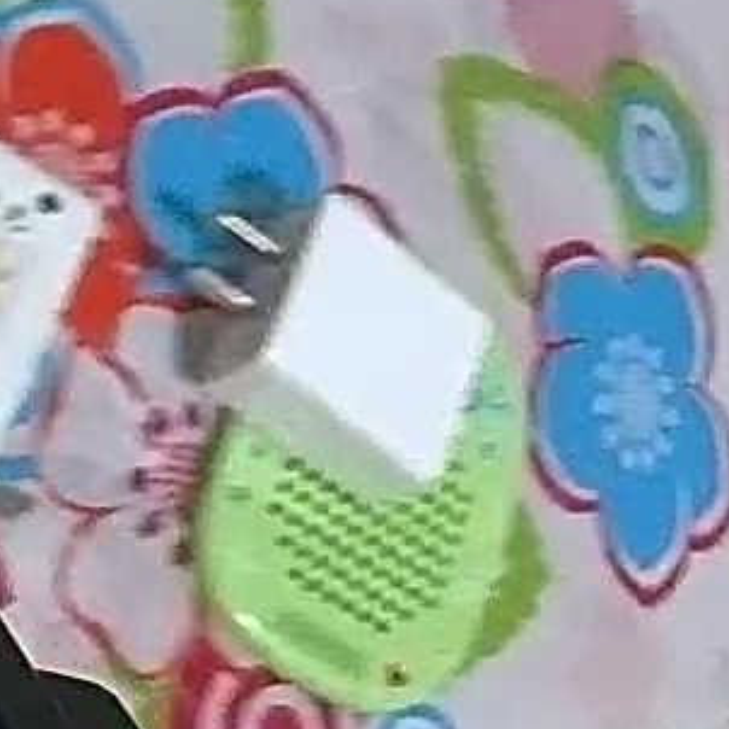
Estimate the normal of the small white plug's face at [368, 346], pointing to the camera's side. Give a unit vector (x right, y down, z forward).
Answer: x=0.58, y=-0.24, z=-0.78
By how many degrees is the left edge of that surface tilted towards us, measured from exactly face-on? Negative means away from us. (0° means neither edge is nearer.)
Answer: 37
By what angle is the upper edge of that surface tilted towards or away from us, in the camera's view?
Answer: 18 deg away
